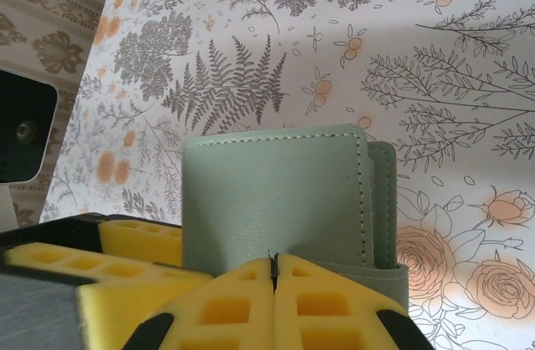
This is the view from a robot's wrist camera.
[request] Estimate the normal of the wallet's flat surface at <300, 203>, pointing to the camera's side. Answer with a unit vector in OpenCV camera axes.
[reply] [-0.23, -0.01, -0.97]
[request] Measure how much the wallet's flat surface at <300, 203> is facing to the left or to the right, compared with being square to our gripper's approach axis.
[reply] 15 deg left.
